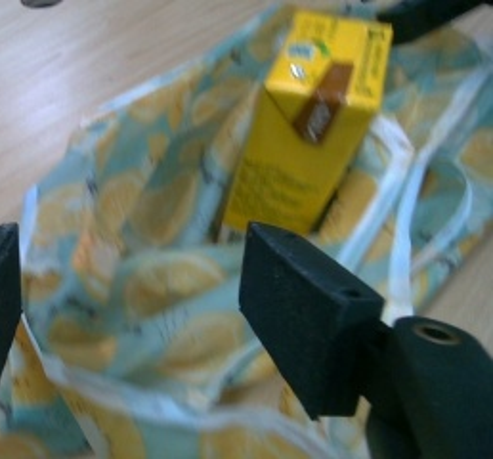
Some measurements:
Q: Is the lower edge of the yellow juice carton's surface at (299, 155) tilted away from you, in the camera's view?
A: Yes.
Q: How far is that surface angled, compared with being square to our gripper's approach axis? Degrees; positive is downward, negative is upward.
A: 35
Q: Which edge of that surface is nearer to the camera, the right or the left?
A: Right.
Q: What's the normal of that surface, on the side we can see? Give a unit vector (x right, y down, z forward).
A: [-0.22, 0.72, -0.66]
